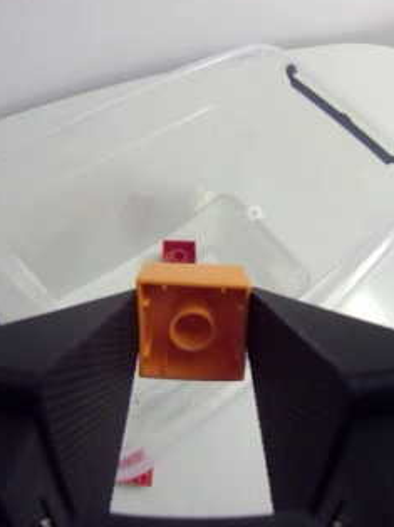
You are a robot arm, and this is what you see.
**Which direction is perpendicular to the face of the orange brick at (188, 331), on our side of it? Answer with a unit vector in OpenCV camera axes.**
x=-0.02, y=0.27, z=-0.96

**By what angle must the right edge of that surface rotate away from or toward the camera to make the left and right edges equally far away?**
turn it 3° away from the camera

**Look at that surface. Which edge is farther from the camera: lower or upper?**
lower

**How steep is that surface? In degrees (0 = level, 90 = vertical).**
41°

